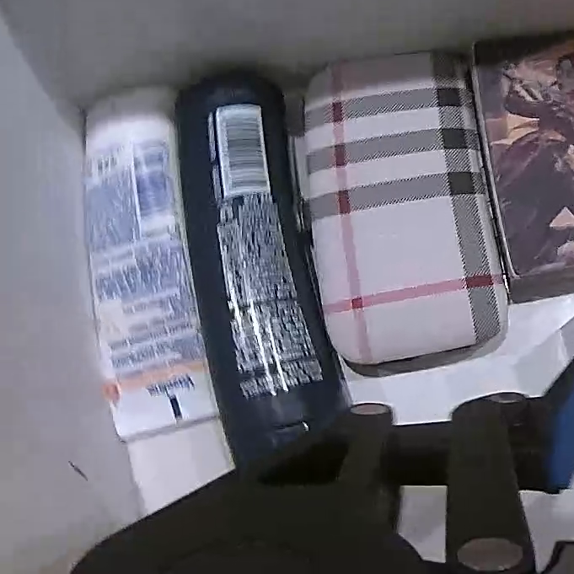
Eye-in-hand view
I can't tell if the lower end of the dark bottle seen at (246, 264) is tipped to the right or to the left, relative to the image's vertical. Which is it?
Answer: To the right.
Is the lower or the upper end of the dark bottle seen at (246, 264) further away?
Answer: The upper end.
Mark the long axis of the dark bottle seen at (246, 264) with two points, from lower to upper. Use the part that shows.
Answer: (294, 453) and (224, 70)
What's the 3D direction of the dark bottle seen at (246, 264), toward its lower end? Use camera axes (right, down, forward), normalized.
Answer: x=0.21, y=0.95, z=-0.23
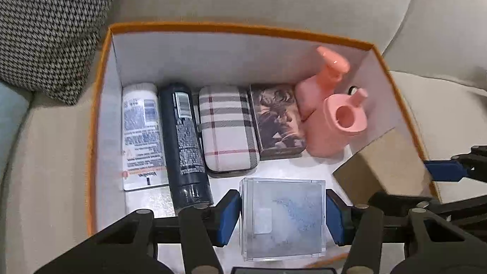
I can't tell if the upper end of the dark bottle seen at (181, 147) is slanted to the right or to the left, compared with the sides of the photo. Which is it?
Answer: To the left.
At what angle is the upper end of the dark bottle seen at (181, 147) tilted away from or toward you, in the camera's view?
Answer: 21° away from me.
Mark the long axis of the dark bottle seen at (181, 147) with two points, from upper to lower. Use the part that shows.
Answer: (173, 83) and (192, 210)
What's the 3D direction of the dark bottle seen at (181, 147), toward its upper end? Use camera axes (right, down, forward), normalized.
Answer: x=-0.22, y=-0.92, z=0.33
